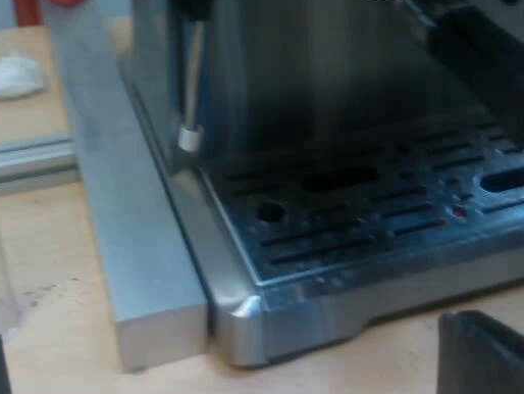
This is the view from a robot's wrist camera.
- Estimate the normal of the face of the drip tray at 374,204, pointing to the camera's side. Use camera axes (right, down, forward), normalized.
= x=0.07, y=-0.73, z=-0.68
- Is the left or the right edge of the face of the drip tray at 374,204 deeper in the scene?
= the right edge
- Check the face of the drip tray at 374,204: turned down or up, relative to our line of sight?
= up
